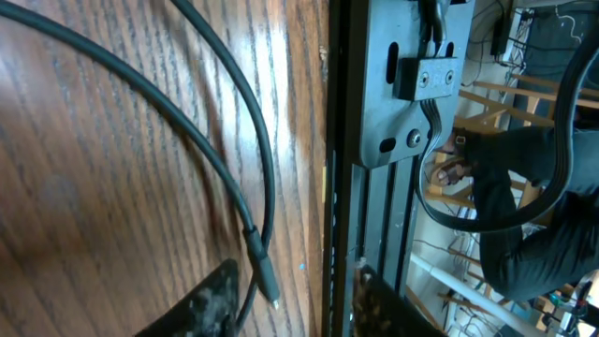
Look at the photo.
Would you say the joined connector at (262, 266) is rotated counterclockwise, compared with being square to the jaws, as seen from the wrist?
Yes
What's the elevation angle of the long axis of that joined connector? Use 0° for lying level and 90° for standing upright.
4 deg
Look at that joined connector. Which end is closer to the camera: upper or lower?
Upper
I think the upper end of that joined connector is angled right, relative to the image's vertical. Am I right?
No
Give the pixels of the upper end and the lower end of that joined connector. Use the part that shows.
(248, 228) and (276, 307)
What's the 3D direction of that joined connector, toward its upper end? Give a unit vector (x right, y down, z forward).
(-0.21, -0.88, -0.43)
